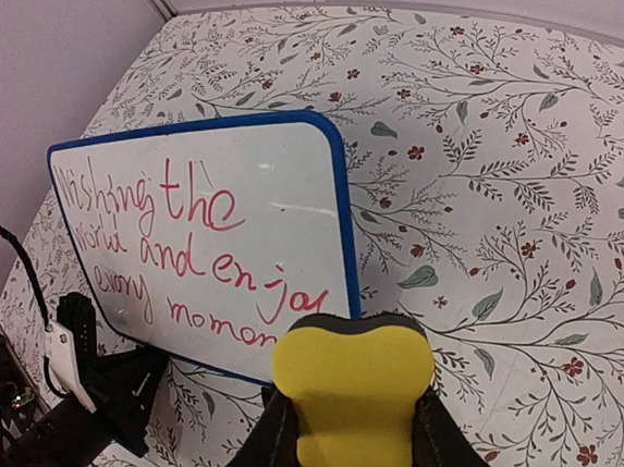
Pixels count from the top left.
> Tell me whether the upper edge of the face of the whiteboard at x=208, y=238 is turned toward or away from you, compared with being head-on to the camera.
Toward.
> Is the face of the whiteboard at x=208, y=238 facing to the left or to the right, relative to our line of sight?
Left.
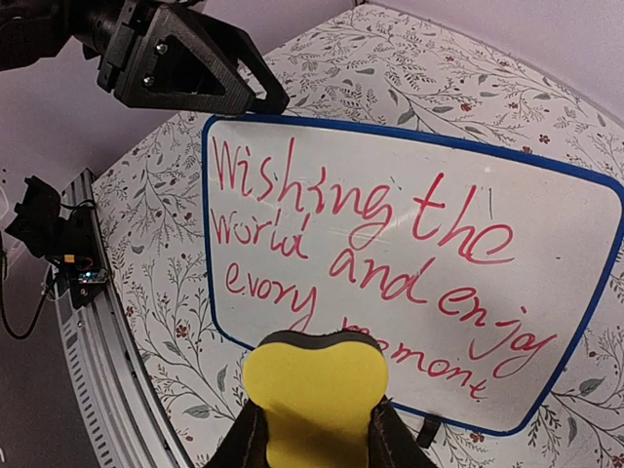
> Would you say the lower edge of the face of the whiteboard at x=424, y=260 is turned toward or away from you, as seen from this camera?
Away.
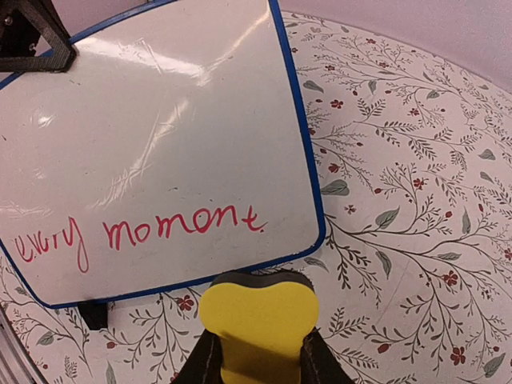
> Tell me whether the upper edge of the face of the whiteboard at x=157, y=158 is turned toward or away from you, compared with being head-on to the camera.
Toward.
